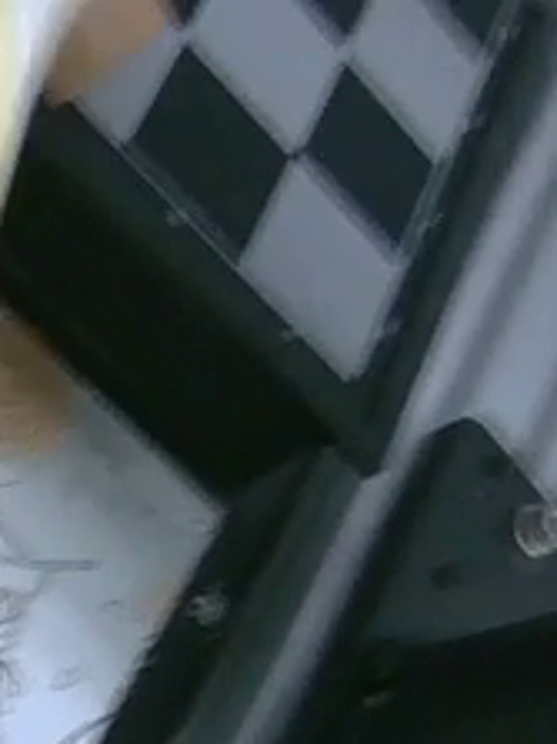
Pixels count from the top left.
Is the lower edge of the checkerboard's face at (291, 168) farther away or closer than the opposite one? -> Closer.
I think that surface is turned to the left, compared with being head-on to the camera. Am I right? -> No.
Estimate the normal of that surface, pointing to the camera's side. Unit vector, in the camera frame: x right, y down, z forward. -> (0.73, -0.35, -0.59)
